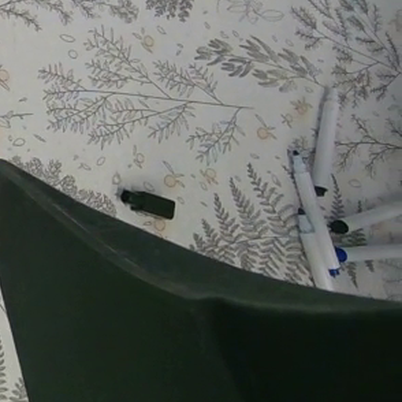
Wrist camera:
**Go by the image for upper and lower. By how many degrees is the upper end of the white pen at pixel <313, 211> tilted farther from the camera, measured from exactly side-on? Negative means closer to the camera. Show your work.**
Ends: upper <292, 151>; lower <336, 275>
Axis, lower to upper (right, down, forward): x=-0.22, y=-0.97, z=-0.06
Result: -6

